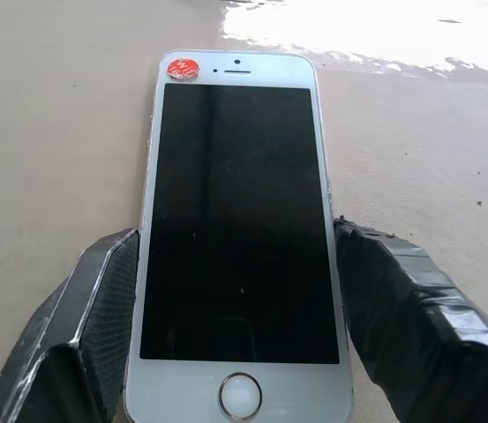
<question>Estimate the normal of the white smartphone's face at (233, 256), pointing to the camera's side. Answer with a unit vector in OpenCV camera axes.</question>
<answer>x=0.12, y=-0.41, z=-0.90</answer>
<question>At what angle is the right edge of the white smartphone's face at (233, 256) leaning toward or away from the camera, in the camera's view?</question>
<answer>Away by 6 degrees.</answer>
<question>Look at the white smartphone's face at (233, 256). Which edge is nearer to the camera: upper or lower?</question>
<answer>Lower.</answer>
